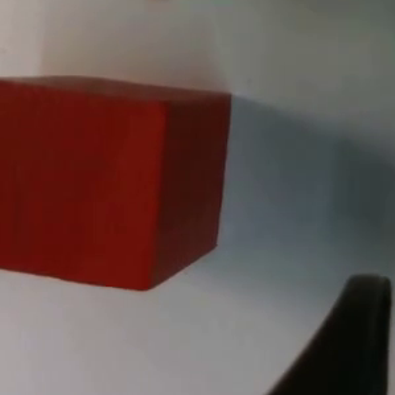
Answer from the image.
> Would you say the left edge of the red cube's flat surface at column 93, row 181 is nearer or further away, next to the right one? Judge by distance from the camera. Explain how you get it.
Normal (right, down, forward): x=-0.35, y=0.13, z=-0.93
Result: further away
